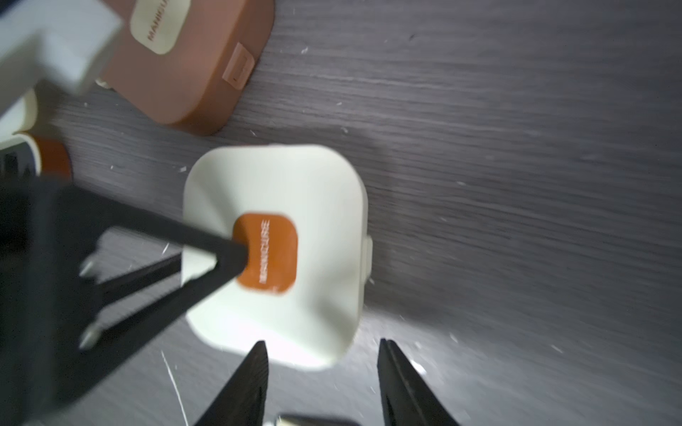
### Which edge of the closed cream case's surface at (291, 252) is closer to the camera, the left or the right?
The right edge

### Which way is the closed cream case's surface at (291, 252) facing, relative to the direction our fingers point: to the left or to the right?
To the left

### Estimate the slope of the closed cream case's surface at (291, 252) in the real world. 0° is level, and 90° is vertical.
3°

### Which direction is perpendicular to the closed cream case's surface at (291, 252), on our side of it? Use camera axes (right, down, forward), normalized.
[-0.20, 0.01, -0.98]

